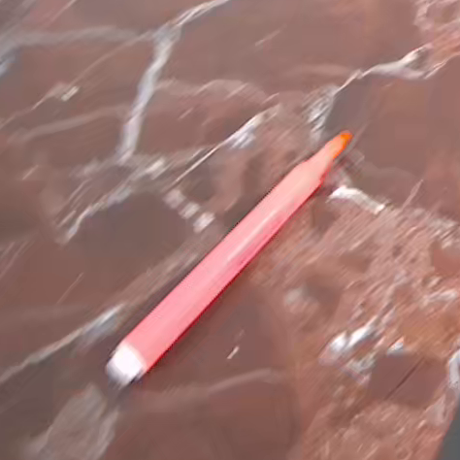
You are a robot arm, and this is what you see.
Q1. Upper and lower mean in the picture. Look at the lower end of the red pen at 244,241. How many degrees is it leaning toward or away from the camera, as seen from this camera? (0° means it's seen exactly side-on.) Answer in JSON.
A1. {"direction": "toward", "degrees": 14}

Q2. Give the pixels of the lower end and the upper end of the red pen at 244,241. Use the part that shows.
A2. 113,379 and 348,133

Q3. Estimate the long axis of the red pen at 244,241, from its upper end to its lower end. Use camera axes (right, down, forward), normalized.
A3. (-0.69, 0.68, -0.24)

